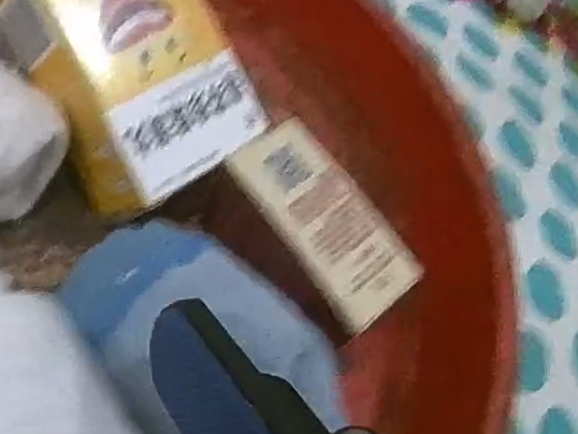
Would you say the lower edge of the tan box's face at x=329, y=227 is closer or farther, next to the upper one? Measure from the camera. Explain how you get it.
Normal (right, down, forward): (0.34, -0.51, -0.79)
Result: Closer
